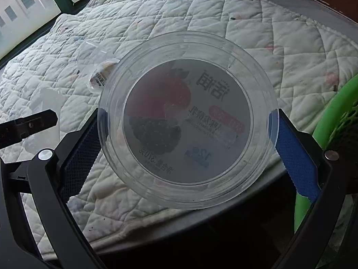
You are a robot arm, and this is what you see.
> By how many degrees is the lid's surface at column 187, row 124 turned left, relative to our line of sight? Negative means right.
1
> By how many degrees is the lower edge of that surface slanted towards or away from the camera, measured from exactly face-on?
0°
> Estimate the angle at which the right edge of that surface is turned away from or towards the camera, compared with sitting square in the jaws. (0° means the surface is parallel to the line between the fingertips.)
Towards by 1°
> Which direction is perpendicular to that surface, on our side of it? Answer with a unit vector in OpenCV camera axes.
[-0.06, 0.05, -1.00]
